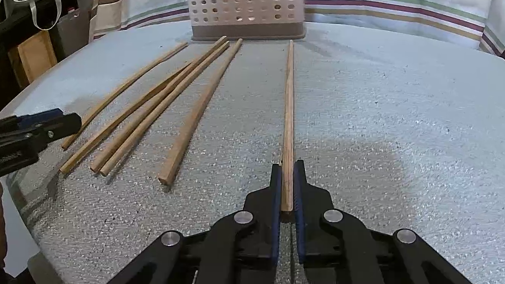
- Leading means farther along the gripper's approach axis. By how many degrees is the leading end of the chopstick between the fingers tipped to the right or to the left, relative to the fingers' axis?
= 1° right
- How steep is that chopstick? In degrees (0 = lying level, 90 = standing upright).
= 0°
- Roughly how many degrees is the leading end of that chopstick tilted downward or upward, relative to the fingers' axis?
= 22° up
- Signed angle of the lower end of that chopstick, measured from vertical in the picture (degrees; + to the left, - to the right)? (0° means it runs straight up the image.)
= 1
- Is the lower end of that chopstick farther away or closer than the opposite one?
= Closer
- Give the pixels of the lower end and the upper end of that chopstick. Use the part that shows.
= (287, 214) and (290, 41)
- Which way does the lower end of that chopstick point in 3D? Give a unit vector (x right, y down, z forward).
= [-0.13, 0.69, -0.71]
